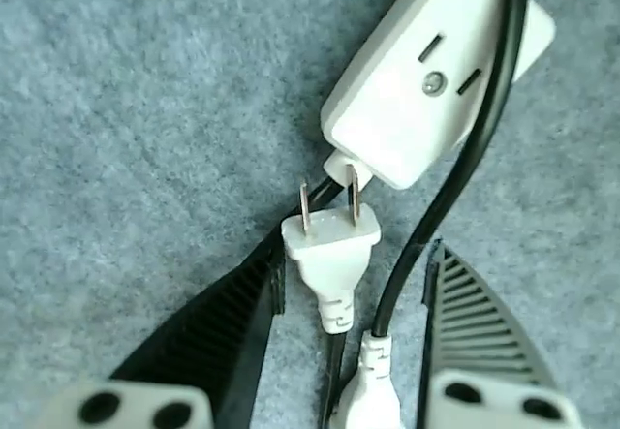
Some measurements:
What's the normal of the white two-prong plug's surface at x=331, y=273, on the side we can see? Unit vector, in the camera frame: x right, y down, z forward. [0.19, 0.61, -0.77]
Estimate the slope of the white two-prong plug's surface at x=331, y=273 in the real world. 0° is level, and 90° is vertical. 16 deg
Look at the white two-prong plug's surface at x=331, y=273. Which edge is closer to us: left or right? Left
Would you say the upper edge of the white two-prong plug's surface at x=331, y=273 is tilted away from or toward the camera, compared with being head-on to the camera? Toward
